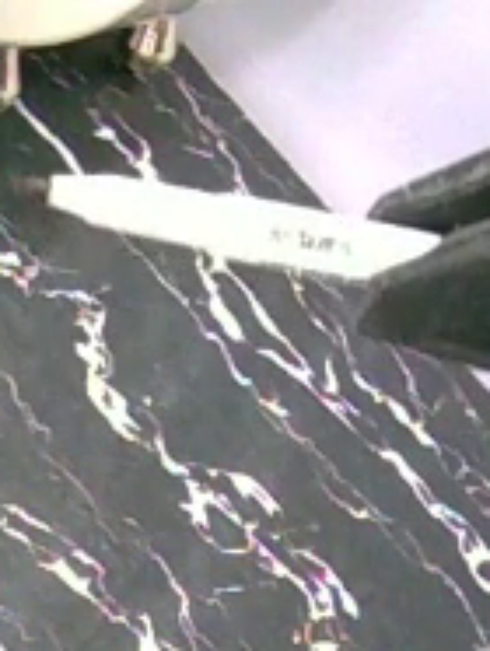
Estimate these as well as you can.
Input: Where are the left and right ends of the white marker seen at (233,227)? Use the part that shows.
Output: (42,193) and (431,262)
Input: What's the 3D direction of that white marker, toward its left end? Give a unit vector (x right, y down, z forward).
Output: (-0.98, -0.21, -0.08)
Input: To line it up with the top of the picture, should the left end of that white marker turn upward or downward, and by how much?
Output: turn it down by 10 degrees
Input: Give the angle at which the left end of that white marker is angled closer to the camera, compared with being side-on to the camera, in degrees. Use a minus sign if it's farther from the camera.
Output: 3
